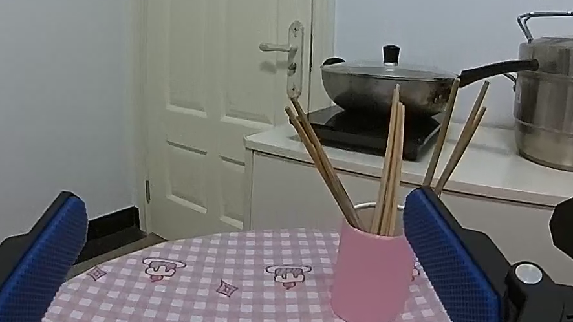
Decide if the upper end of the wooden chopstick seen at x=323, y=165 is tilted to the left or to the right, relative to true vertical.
to the left
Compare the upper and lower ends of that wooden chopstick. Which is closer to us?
the upper end
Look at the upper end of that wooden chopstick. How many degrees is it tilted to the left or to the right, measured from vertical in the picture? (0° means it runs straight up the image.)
29° to the left
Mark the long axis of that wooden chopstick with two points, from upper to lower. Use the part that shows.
x=287, y=102 and x=358, y=228
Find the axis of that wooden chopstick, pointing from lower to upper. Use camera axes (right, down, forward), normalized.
x=-0.48, y=-0.80, z=-0.36
